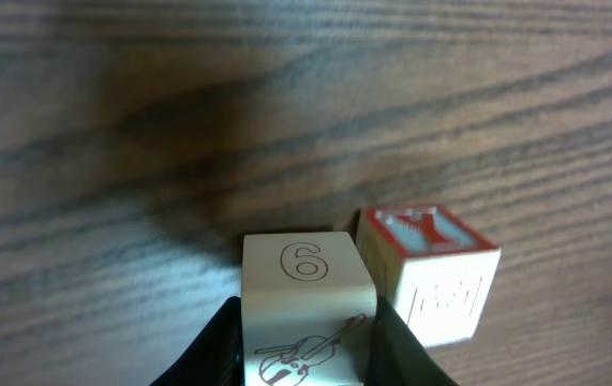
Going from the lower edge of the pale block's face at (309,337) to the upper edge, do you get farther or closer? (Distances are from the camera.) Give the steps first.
Normal (right, down, forward): x=0.15, y=0.30, z=-0.94
Result: closer

